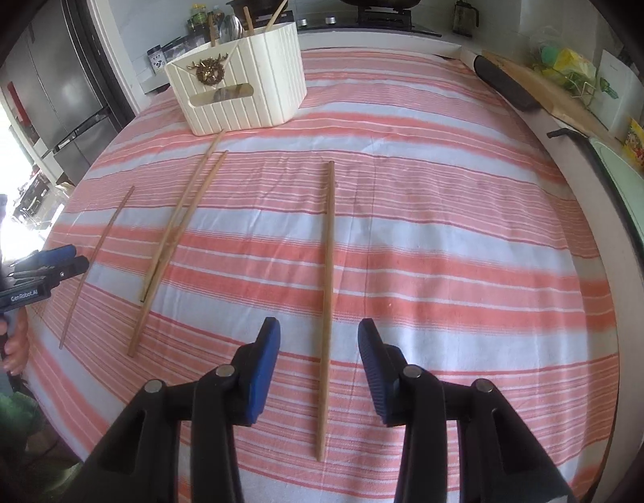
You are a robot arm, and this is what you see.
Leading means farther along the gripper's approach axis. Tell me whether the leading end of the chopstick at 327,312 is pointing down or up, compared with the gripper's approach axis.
Up.
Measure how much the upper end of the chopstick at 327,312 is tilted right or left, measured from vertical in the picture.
2° right.
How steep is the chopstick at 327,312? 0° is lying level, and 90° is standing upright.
1°.
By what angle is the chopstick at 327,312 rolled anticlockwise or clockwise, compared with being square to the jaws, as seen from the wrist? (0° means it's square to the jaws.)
4° clockwise.
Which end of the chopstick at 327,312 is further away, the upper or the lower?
The upper end.
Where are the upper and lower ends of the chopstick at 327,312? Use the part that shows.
332,161 and 320,461
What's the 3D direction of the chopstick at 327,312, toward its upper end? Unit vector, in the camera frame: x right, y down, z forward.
x=0.04, y=-0.86, z=0.51
